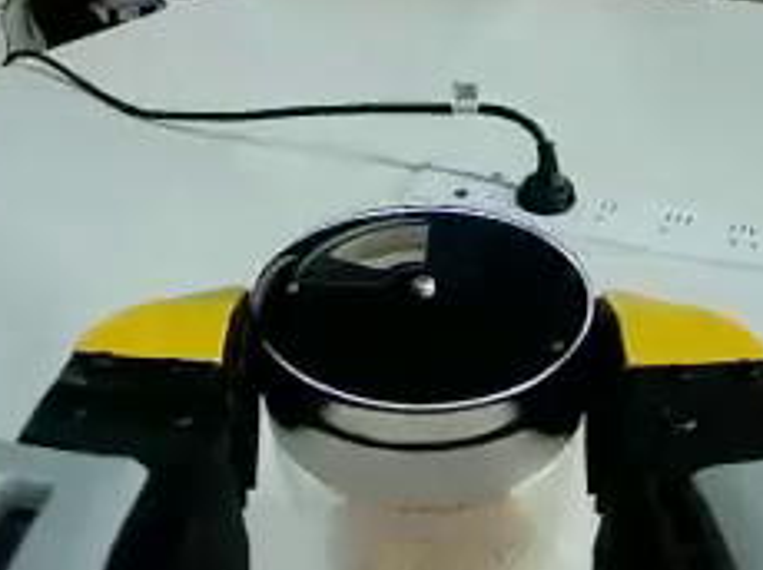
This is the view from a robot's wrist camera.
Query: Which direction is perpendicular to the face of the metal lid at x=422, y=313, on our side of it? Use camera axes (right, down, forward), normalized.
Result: x=-0.05, y=-0.75, z=-0.66
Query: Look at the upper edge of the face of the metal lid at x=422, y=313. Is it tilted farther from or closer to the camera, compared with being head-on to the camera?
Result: Farther from the camera
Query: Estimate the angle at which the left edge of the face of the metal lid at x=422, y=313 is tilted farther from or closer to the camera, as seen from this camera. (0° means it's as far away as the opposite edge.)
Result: 2° farther from the camera
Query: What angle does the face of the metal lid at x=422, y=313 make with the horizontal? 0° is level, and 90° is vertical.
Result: 3°
